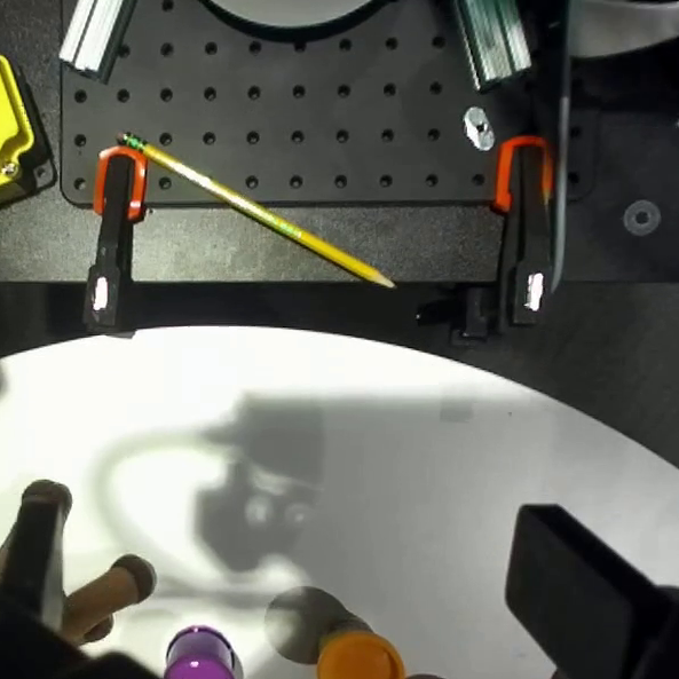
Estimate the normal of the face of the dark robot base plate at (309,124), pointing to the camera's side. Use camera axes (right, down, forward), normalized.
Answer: (0.14, -0.05, -0.99)
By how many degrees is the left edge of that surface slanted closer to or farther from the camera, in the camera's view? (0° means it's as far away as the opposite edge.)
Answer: Closer by 6 degrees
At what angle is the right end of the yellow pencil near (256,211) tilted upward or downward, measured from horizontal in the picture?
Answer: Down by 29 degrees
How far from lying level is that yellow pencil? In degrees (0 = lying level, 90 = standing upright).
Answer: 4 degrees
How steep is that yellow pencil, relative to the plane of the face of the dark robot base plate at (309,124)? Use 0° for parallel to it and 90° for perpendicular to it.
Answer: 0 degrees
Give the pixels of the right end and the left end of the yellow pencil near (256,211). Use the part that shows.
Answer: (393,288) and (120,135)
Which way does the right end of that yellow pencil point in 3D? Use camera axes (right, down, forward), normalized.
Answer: (0.86, 0.51, 0.10)
